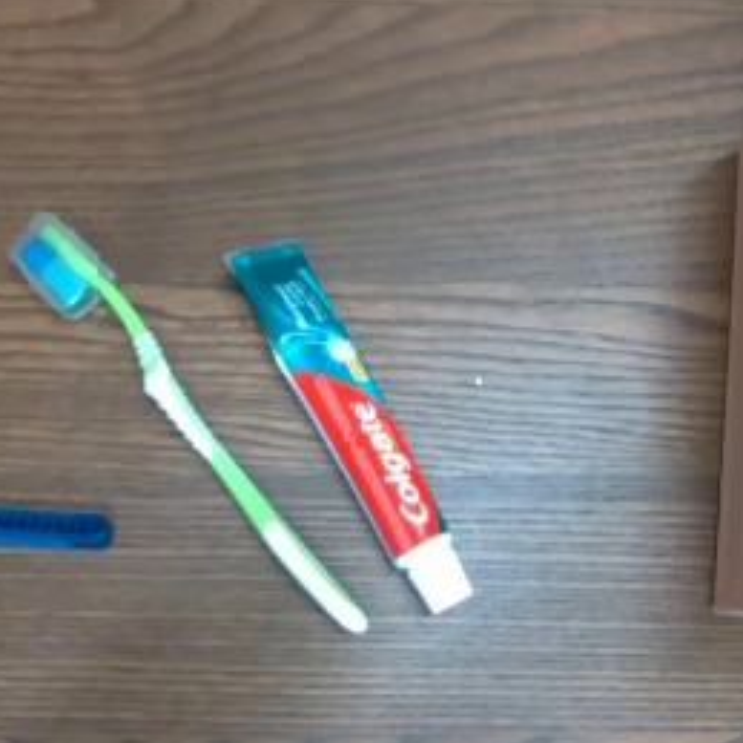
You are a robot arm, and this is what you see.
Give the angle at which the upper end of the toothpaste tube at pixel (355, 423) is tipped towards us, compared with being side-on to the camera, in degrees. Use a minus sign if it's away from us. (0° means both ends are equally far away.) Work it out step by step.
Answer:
Ends: upper (256, 241); lower (454, 604)
Axis, lower to upper (right, down, forward): x=-0.47, y=-0.85, z=0.24
Result: -12
